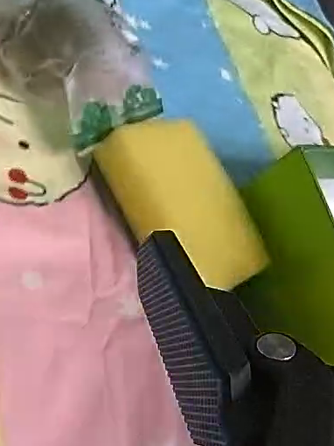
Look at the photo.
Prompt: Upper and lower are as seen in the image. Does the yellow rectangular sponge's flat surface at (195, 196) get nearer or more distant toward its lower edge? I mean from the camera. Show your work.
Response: Normal (right, down, forward): [0.58, -0.39, -0.72]
Result: Nearer

